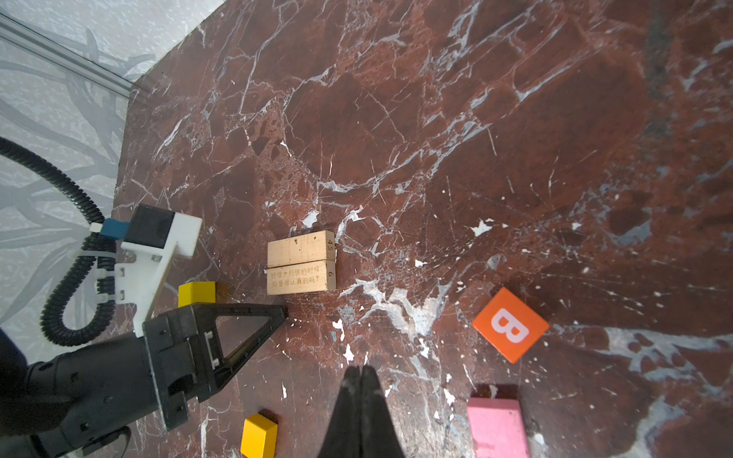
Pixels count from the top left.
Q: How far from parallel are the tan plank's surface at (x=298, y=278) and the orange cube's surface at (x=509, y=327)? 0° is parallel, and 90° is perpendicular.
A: 0°
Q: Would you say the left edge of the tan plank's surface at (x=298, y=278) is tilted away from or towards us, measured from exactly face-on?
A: Away from us
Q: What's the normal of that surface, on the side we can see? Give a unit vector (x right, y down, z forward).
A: [-0.48, -0.17, -0.86]
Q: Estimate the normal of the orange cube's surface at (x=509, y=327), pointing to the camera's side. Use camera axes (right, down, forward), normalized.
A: [-0.48, -0.17, -0.86]
